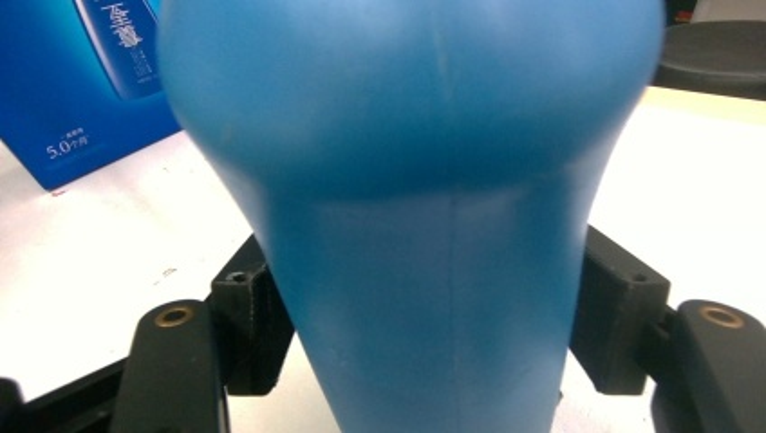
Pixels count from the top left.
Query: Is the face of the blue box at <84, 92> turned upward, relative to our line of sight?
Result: no
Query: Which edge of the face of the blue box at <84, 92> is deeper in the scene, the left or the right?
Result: right
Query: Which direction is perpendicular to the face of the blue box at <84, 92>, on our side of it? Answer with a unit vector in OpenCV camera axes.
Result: x=0.75, y=0.40, z=-0.53
